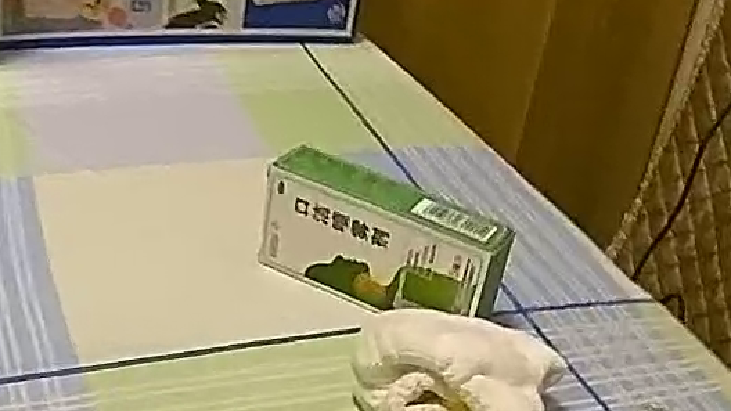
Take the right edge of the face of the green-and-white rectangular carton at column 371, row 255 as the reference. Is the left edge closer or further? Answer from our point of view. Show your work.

Normal (right, down, forward): [-0.45, 0.34, -0.83]
Result: further

